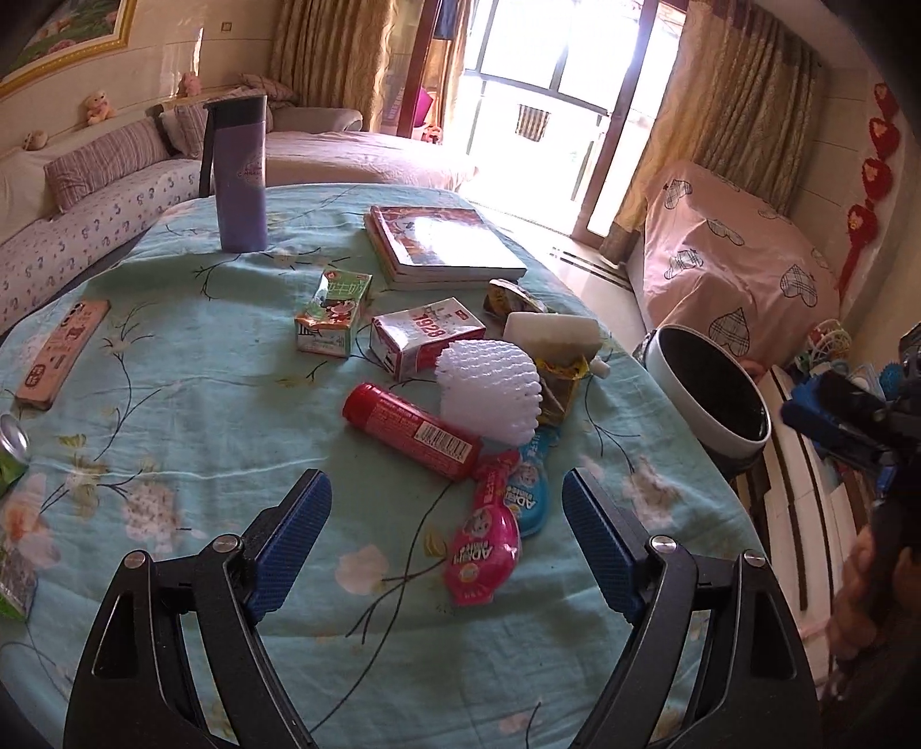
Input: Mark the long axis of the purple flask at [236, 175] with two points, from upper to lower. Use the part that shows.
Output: [235, 97] and [244, 255]
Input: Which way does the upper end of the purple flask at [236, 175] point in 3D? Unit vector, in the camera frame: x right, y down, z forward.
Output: (0.19, -0.70, -0.69)
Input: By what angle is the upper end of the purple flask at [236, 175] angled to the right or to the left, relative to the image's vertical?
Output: Left by 3 degrees.
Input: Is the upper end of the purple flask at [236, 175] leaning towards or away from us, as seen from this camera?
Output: Towards.
